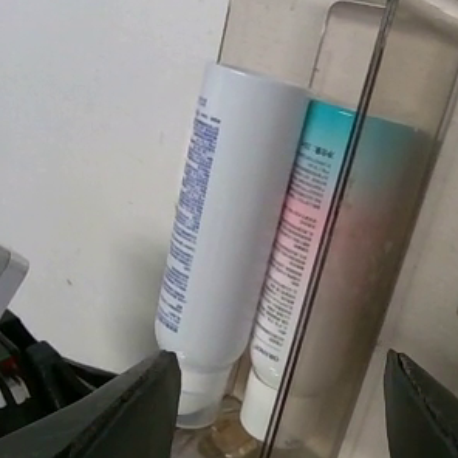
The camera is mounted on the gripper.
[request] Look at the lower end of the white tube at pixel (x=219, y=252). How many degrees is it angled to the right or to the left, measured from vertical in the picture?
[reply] to the left by 11 degrees
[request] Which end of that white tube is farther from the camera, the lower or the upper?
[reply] the lower end
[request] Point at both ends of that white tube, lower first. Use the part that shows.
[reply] (x=187, y=427) and (x=253, y=73)
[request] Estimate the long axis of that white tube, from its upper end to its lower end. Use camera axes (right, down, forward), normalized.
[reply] [-0.18, 0.94, 0.30]
